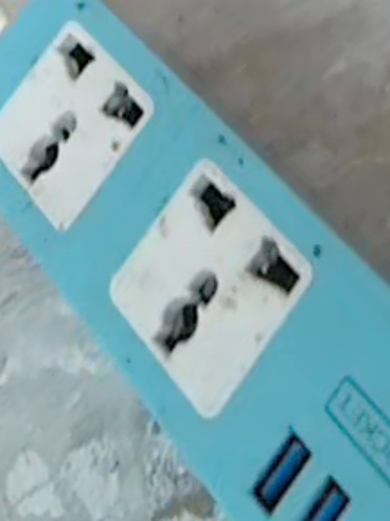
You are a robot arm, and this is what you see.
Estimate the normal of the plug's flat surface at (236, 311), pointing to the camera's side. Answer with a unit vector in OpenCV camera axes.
(-0.43, -0.19, -0.88)

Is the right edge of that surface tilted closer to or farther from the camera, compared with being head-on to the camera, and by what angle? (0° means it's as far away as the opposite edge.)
Closer by 24 deg.

